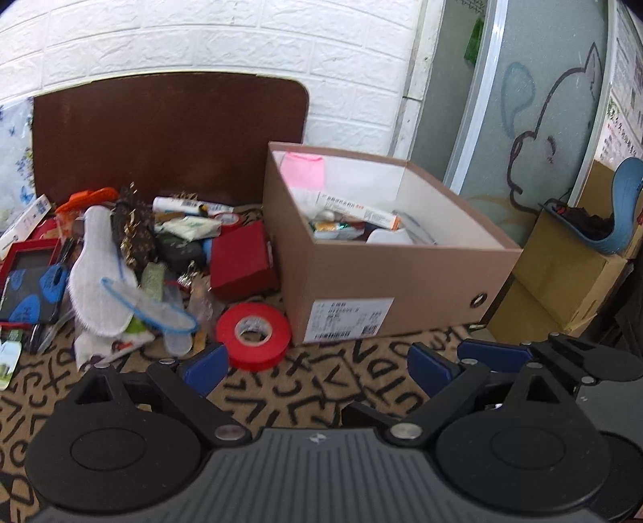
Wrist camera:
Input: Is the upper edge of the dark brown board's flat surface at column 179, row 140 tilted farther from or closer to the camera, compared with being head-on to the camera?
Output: closer to the camera
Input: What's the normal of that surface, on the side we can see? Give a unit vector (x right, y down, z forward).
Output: [0.29, 0.55, -0.78]
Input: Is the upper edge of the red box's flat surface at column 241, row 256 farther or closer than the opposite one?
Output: farther
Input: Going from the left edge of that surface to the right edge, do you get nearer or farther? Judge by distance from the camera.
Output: nearer
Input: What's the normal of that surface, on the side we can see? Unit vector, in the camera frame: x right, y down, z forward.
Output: [-0.27, -0.60, -0.75]
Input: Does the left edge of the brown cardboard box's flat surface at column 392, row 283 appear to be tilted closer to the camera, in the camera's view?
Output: yes
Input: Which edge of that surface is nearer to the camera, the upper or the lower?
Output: the upper edge
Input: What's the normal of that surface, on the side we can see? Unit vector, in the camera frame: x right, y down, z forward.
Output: [0.25, 0.61, -0.75]
